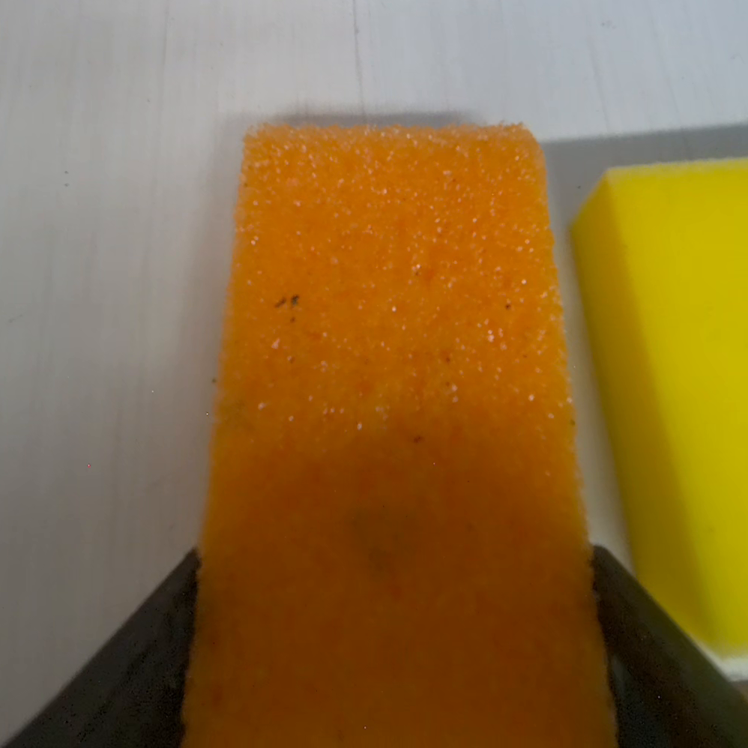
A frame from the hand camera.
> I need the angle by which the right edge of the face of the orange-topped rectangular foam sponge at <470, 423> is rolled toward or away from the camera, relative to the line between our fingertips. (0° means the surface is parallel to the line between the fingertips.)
1° toward.
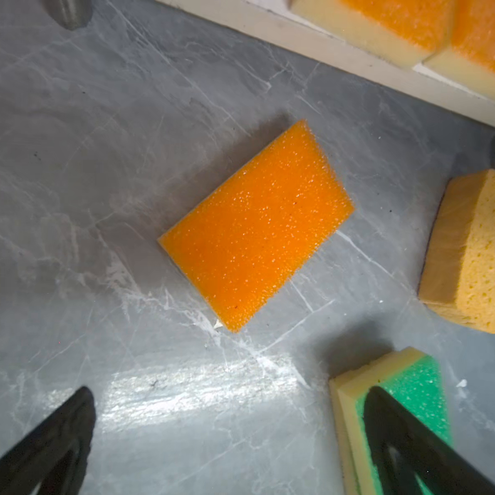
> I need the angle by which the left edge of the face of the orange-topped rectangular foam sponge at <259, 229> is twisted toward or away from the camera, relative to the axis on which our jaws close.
19° toward.
